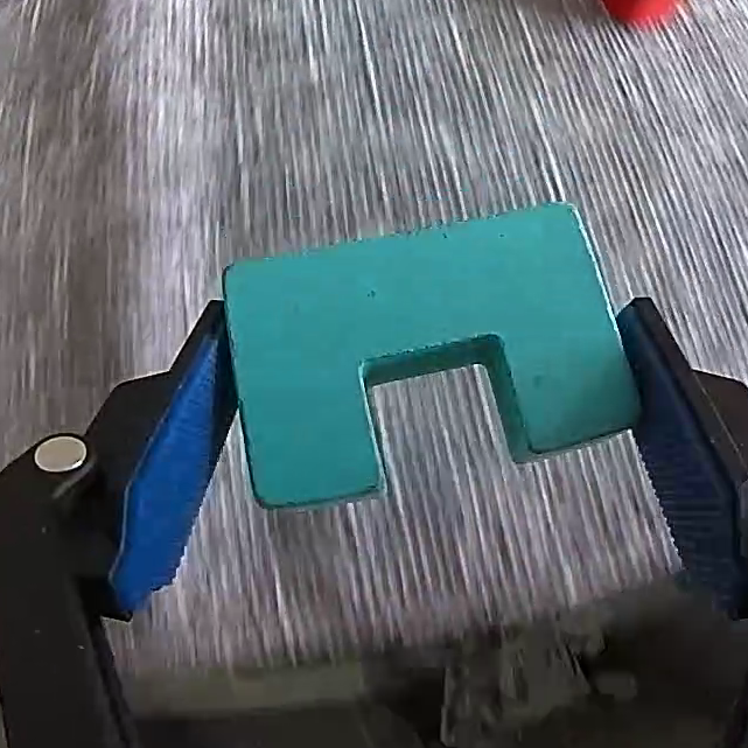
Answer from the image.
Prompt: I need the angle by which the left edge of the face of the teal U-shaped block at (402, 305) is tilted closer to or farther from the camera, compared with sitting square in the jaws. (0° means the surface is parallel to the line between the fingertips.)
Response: 2° closer

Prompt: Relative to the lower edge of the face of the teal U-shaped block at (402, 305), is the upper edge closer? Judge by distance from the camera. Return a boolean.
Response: False

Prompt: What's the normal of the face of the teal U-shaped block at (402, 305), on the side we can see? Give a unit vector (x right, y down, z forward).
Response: [-0.02, -0.22, -0.98]

